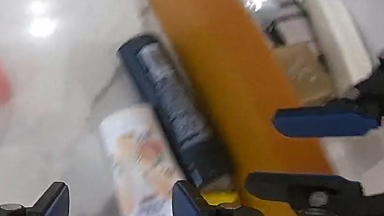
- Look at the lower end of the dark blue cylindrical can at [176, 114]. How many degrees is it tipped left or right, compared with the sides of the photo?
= right by 29°
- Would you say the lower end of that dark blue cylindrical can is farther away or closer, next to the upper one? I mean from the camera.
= closer
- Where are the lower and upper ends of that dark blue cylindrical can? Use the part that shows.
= [218, 191] and [134, 37]
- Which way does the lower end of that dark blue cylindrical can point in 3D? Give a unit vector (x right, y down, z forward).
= (0.48, 0.84, -0.26)
